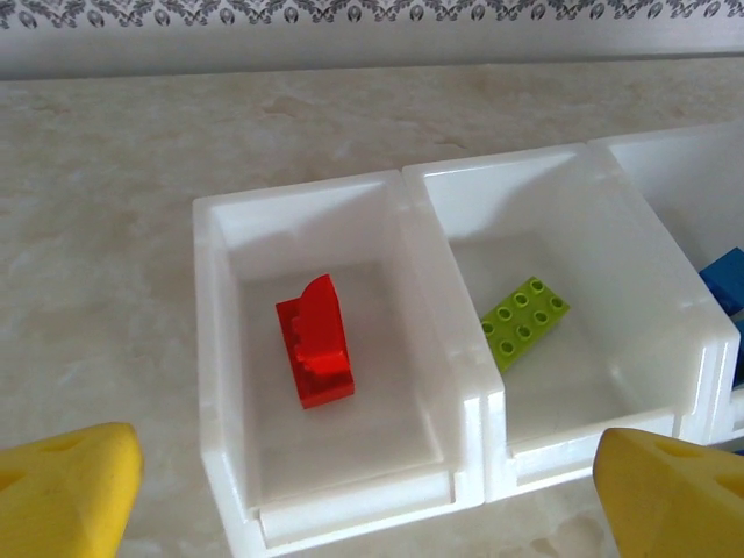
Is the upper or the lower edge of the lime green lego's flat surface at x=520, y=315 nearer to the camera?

Lower

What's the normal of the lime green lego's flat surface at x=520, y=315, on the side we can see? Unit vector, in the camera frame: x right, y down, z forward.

(0.02, -0.53, -0.85)

